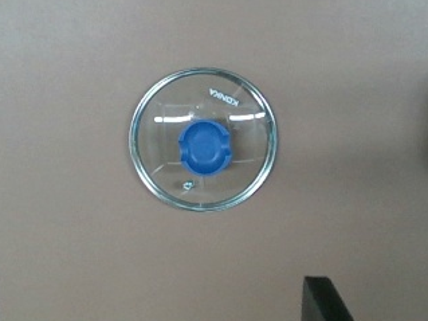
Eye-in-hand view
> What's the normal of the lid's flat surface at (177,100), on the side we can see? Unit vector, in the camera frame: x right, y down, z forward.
(0.05, 0.22, -0.97)
